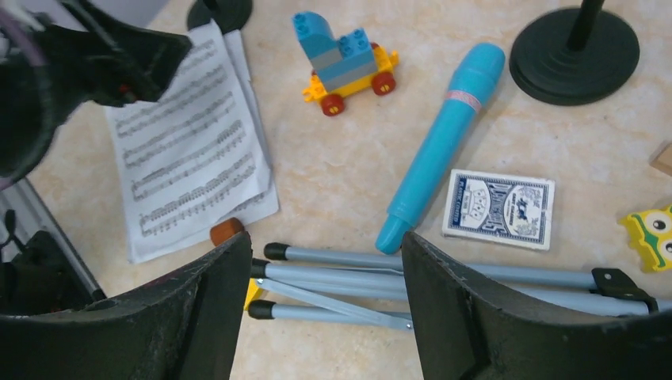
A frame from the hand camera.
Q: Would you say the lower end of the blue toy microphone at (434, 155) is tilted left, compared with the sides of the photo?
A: yes
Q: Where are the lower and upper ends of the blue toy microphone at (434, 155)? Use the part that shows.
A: (382, 252) and (494, 45)
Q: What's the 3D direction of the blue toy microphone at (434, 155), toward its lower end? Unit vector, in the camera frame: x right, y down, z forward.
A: (-0.49, 0.87, -0.06)
